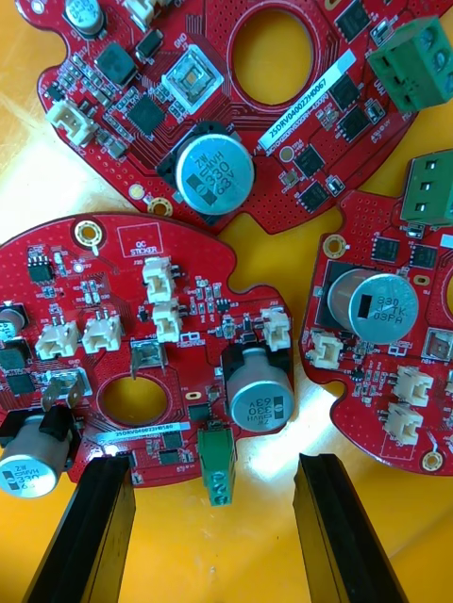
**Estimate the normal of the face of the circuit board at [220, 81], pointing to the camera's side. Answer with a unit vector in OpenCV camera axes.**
x=0.16, y=0.41, z=-0.90

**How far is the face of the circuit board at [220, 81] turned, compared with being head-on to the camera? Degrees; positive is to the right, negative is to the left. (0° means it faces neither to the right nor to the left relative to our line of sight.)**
9

